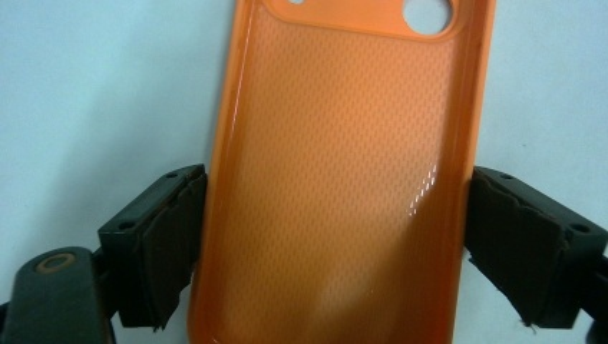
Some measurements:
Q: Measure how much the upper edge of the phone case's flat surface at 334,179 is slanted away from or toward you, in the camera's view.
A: Away from me by 2 deg
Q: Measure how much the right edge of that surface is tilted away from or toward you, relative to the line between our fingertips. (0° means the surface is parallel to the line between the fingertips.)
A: Toward me by 2 deg
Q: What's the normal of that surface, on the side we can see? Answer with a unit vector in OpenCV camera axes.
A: [-0.03, -0.05, -1.00]
